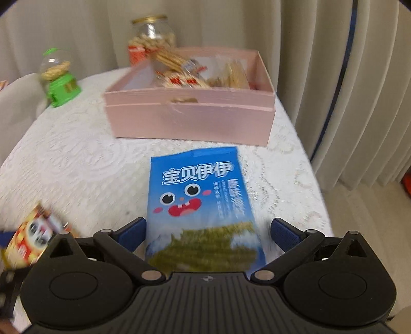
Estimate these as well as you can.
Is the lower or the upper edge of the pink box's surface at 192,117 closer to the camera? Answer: upper
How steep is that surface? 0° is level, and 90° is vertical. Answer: 82 deg
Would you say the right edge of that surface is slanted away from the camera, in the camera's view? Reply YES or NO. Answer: NO
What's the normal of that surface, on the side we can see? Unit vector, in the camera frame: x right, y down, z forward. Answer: x=-0.08, y=0.66, z=-0.74
